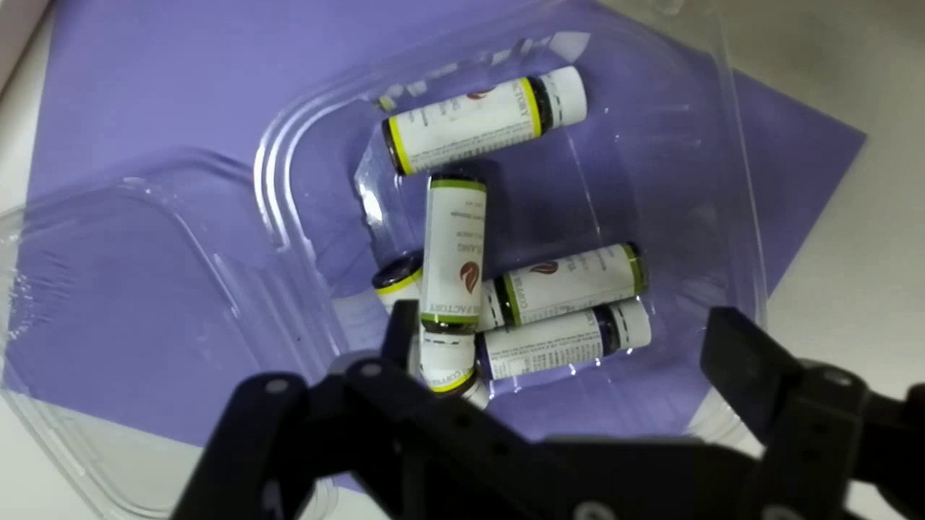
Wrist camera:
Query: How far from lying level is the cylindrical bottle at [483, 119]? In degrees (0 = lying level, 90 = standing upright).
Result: 2°
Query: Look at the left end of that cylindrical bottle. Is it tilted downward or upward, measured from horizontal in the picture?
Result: down
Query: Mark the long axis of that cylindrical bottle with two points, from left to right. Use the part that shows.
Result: [388, 150] and [583, 87]
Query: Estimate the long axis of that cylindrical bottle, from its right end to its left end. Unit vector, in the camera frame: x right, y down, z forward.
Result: [-0.95, 0.31, 0.01]
